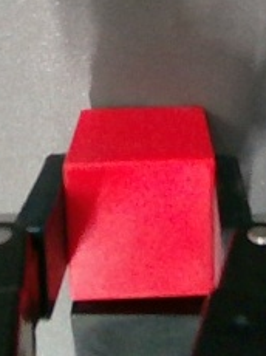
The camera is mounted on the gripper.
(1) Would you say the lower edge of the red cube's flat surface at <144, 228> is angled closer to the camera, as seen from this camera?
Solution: No.
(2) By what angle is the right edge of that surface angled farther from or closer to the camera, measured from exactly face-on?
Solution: 0 degrees.
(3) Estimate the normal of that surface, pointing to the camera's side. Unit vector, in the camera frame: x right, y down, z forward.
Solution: (-0.02, 0.41, -0.91)
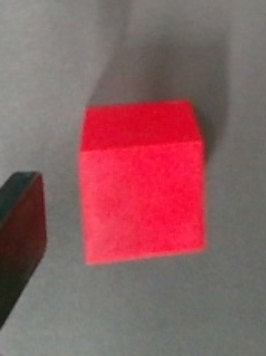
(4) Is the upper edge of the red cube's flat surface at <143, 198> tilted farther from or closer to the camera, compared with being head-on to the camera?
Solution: Closer.
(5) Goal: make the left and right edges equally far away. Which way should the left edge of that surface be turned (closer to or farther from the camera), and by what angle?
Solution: Turn it 3 degrees farther from the camera.
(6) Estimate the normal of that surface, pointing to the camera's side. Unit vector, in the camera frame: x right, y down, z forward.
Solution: (0.03, 0.39, -0.92)
